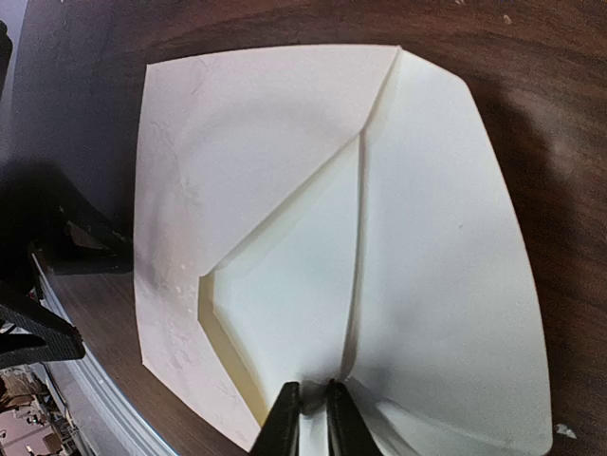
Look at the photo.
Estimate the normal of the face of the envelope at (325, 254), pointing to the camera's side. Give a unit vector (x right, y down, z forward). (-0.49, 0.15, -0.86)
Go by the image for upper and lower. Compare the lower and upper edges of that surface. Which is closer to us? Upper.
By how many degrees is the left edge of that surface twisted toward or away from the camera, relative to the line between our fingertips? 28 degrees away.
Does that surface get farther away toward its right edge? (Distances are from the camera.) No.
